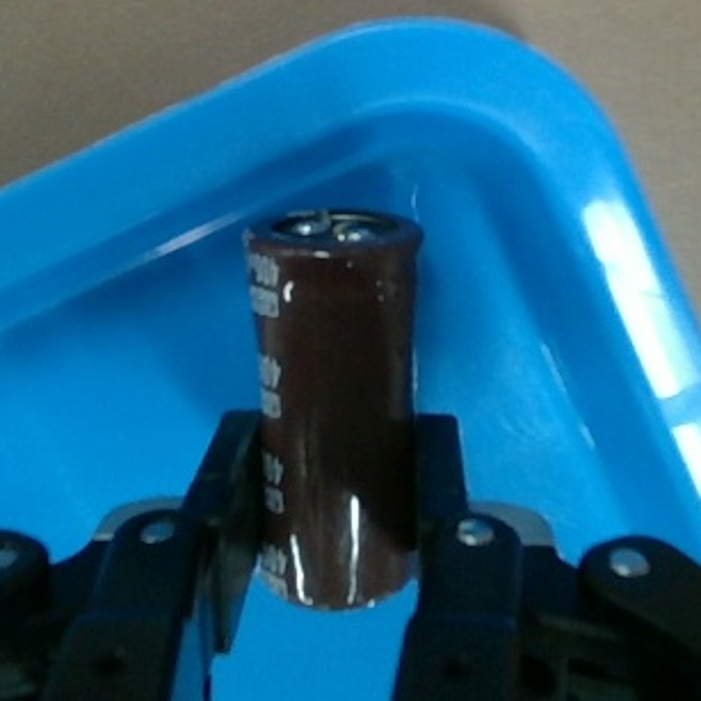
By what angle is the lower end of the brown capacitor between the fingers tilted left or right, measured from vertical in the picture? 1 degree right.
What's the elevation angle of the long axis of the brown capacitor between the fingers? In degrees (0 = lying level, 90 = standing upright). 0 degrees.
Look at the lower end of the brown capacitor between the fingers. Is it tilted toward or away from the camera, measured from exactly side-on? Away.
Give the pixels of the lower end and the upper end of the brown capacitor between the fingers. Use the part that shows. column 342, row 608 and column 337, row 210
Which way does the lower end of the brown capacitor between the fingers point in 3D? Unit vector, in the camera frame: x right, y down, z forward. x=0.01, y=0.93, z=0.35
